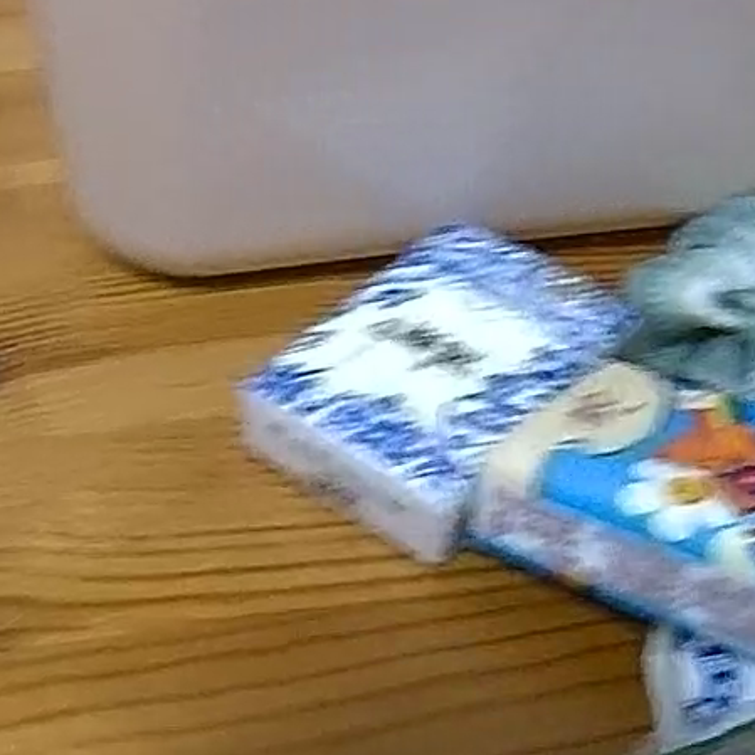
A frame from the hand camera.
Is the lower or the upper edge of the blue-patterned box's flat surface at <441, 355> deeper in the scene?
Upper
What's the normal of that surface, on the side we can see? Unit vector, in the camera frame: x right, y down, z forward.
(0.03, -0.69, -0.72)
